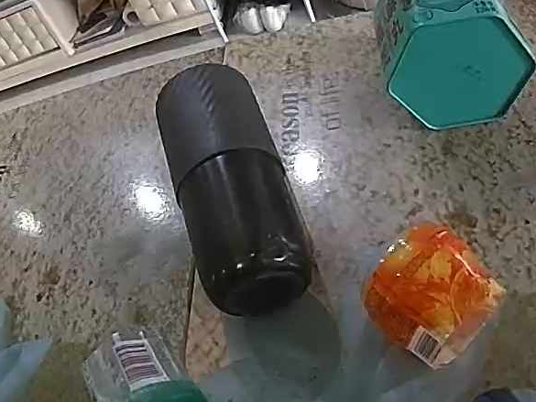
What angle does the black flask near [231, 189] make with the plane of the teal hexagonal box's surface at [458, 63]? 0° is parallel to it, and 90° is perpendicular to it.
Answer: 74 degrees
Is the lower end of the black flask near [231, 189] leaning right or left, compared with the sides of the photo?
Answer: right
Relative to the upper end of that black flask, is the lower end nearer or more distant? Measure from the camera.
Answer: nearer
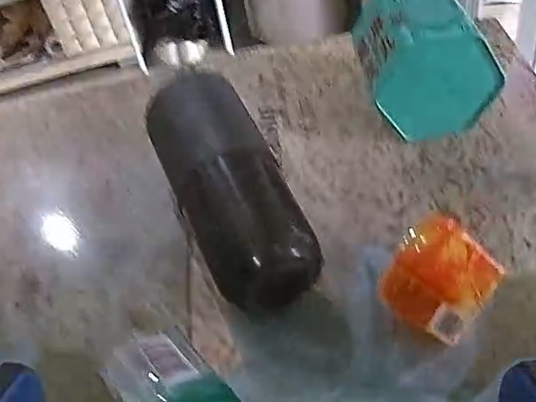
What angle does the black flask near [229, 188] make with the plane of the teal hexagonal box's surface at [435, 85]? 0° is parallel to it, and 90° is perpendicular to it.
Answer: 71 degrees
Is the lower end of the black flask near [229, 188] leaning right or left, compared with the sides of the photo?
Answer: right
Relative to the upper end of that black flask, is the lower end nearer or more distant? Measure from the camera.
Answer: nearer
